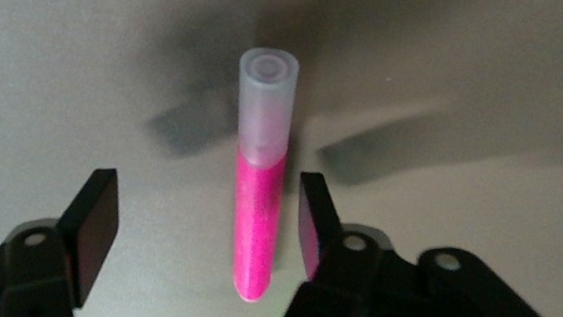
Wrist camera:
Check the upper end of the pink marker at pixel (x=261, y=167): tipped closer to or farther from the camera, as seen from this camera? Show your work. Ends: upper (x=272, y=49); lower (x=249, y=301)
Axis, lower to upper (right, down, forward): x=0.09, y=-0.59, z=-0.80
Result: closer to the camera
